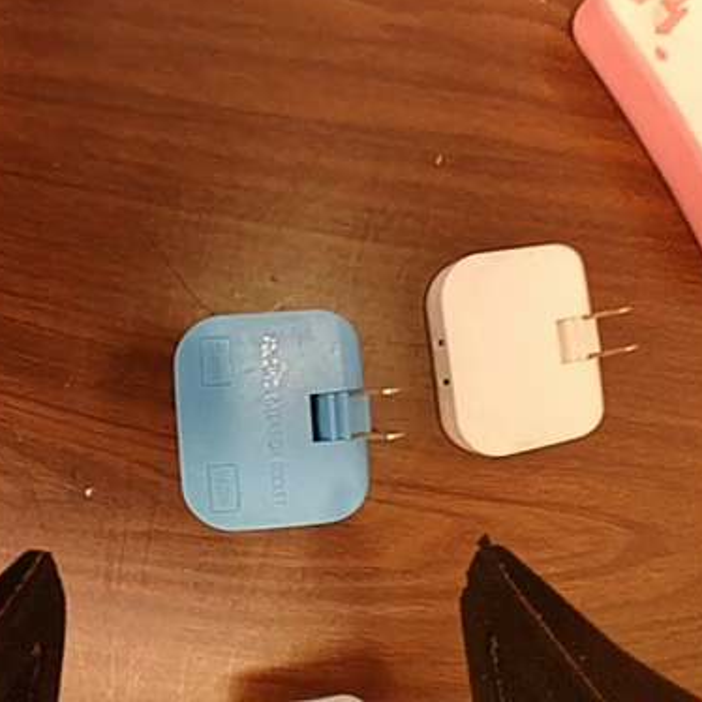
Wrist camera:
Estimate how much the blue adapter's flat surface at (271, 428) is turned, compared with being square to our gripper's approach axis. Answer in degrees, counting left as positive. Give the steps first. Normal (right, down, forward): x=0.19, y=-0.04, z=-0.98
Fingers: x=-0.13, y=-0.54, z=0.83
Result: -4
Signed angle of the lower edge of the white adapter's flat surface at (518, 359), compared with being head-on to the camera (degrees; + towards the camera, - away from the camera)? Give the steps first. Normal (right, down, forward): x=0.19, y=-0.04, z=-0.98
Result: 2
